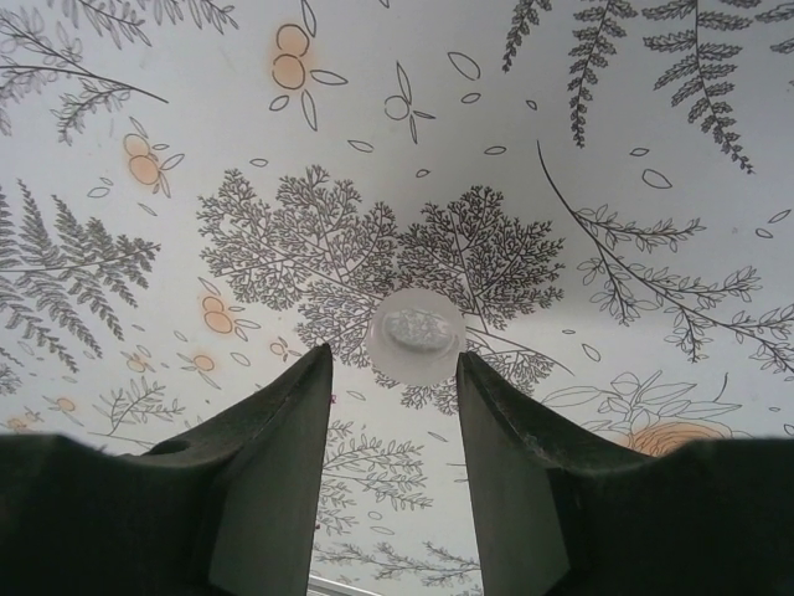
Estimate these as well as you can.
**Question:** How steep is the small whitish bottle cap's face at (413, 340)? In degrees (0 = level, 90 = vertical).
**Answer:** 3°

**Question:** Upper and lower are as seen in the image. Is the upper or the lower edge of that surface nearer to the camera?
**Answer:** upper

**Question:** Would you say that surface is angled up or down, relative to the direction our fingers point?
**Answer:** up

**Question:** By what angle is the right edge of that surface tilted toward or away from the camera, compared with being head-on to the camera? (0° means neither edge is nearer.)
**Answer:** toward by 12°

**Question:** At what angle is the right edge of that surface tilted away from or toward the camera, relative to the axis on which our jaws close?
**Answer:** toward by 11°

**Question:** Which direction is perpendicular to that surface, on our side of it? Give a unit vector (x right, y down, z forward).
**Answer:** x=-0.21, y=0.47, z=-0.86

